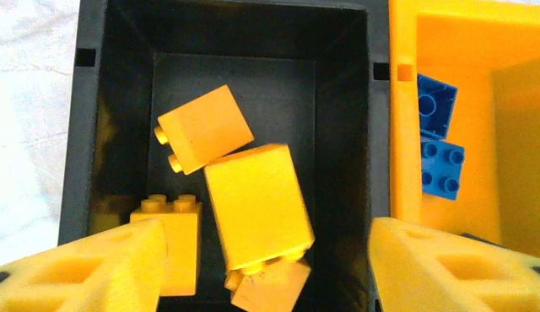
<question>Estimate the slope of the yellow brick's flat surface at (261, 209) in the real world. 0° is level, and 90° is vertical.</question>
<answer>1 degree</answer>
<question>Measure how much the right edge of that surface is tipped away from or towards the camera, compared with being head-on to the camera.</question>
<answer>5 degrees away from the camera</answer>
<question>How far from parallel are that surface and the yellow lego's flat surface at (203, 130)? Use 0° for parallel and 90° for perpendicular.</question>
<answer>1 degree</answer>
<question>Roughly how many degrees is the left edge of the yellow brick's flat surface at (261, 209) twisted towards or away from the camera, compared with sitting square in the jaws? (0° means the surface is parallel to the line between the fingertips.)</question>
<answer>5 degrees towards the camera</answer>
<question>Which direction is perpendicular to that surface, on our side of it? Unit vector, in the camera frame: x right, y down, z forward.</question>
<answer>[0.11, 0.00, -0.99]</answer>
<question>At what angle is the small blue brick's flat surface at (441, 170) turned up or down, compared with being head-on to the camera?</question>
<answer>7 degrees down</answer>
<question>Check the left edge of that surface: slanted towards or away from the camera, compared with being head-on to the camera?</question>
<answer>Towards the camera</answer>
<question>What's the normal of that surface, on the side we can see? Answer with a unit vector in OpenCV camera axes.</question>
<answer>[0.12, 0.09, -0.99]</answer>
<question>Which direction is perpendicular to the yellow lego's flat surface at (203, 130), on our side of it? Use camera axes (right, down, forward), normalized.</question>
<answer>[0.13, 0.01, -0.99]</answer>
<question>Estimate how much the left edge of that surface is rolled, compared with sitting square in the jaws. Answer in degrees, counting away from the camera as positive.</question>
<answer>-7</answer>
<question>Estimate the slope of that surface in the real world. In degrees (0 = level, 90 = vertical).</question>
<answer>1 degree</answer>
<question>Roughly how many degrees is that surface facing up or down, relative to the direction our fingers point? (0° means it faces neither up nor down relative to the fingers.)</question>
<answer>33 degrees up</answer>
